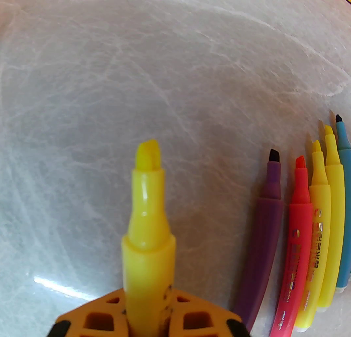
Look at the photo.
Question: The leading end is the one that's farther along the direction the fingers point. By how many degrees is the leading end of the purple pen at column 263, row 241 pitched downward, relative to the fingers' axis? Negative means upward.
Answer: -58

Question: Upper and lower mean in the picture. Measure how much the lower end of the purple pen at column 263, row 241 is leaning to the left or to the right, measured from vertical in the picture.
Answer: 11 deg left

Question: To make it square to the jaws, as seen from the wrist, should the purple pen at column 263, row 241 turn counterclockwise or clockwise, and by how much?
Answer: turn it 11 deg CCW

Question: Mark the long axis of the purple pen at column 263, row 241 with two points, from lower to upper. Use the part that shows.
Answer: column 238, row 329 and column 273, row 149

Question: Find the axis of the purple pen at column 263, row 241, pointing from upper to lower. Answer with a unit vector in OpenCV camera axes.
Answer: [-0.14, 0.98, -0.16]

